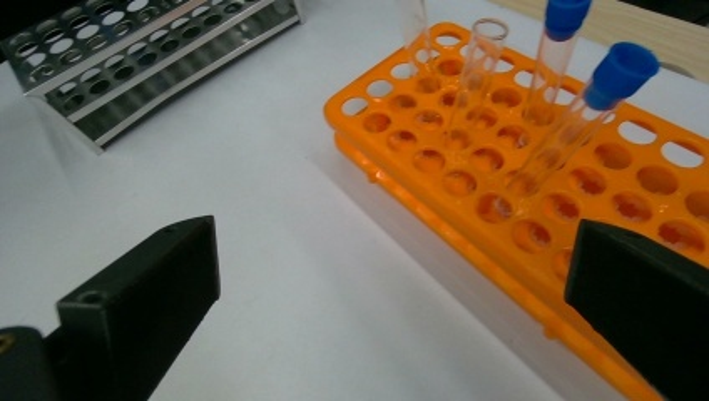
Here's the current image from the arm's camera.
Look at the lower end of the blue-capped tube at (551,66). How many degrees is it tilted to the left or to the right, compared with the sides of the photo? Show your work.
Ends: lower (534,124); upper (571,0)
Result: 17° to the left.

